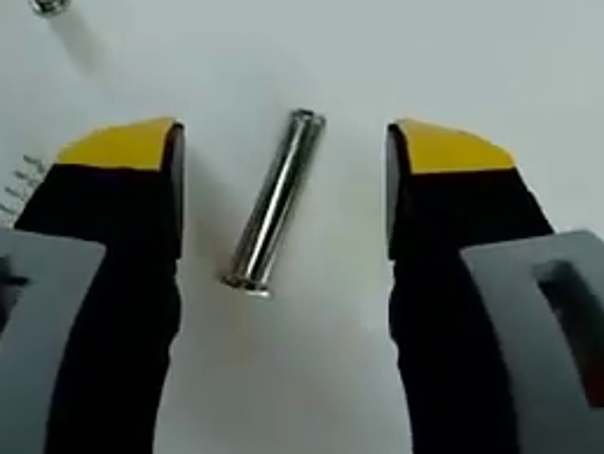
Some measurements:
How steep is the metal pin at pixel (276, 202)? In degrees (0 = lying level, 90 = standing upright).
4 deg.
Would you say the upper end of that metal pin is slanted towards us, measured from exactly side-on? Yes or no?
No.
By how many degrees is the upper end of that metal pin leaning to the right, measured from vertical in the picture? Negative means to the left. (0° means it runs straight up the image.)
21
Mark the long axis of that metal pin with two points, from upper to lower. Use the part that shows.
(309, 111) and (240, 290)
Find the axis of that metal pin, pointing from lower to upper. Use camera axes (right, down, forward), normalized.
x=0.31, y=-0.94, z=0.16
